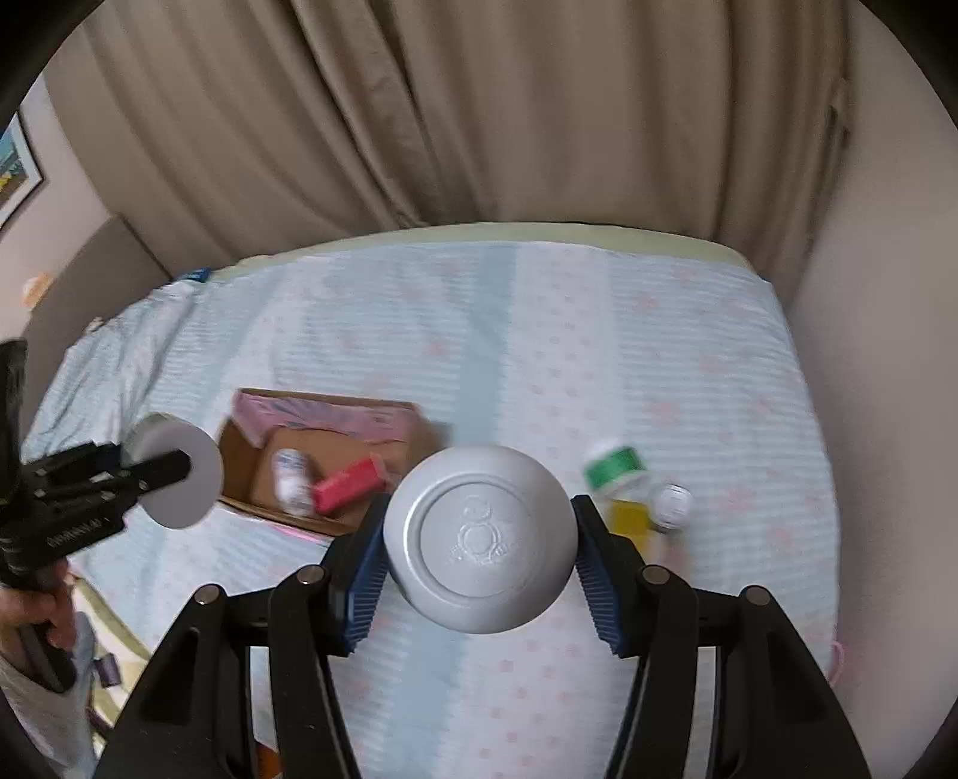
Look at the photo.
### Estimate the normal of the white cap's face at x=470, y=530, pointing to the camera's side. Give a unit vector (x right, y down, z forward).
x=-0.10, y=-0.61, z=-0.79

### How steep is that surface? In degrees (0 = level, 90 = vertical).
6°.

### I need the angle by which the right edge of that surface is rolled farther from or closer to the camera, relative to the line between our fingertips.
Closer to the camera by 6°.

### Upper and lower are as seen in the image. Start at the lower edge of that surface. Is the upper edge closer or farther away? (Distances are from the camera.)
Farther away.

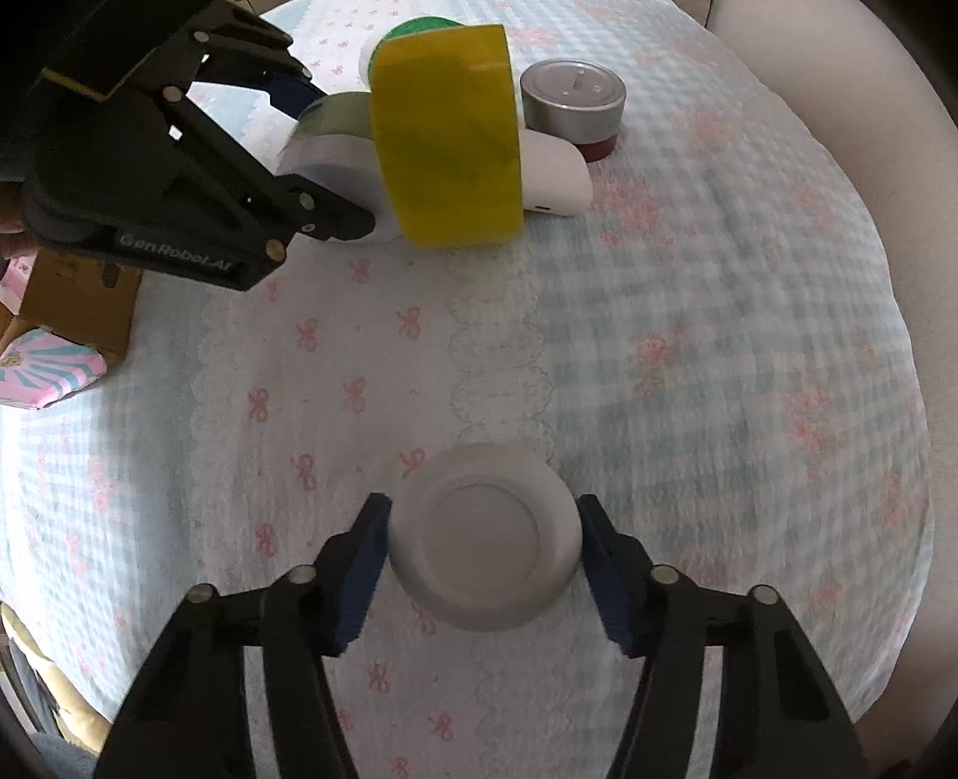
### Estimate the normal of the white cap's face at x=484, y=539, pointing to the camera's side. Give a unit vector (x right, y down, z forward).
x=-0.07, y=-0.31, z=-0.95

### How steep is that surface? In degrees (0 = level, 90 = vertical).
5°.

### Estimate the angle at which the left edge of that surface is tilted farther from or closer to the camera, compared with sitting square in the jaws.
Farther from the camera by 4°.

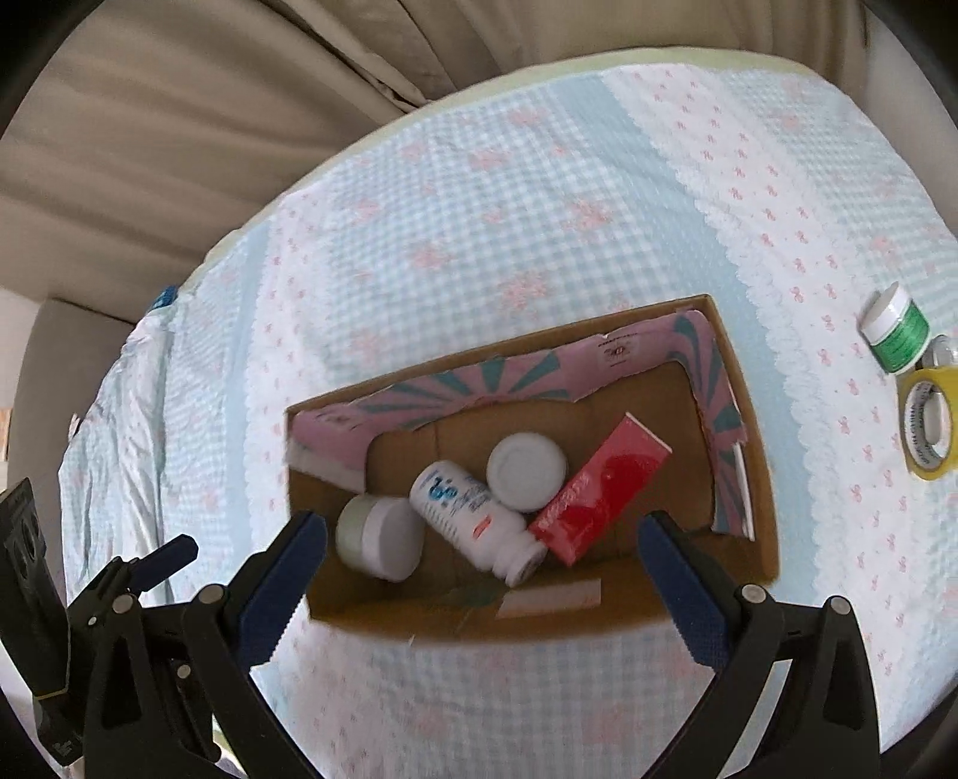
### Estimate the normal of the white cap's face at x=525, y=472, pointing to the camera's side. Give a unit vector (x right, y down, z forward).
x=-0.33, y=-0.15, z=-0.93

